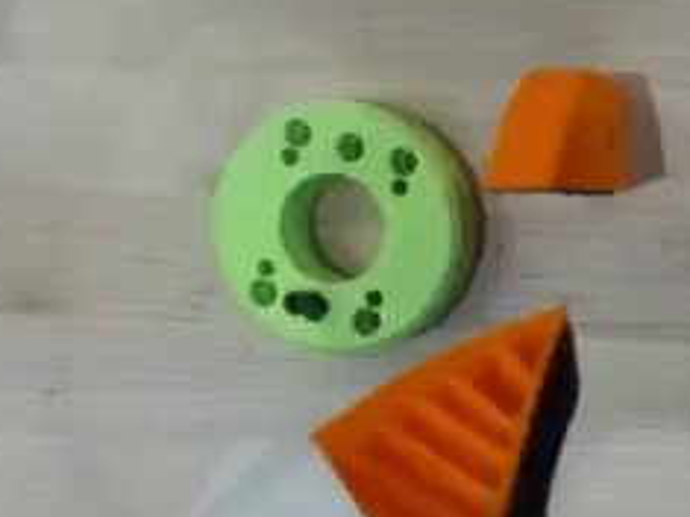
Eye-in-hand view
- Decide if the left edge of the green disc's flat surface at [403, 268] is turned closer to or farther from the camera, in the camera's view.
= farther from the camera
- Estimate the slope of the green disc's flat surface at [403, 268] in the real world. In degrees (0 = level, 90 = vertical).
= 0°
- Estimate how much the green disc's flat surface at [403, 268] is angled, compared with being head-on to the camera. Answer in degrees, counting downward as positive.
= 4
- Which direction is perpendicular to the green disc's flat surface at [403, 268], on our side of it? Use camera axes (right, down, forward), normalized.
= (-0.46, 0.05, -0.89)
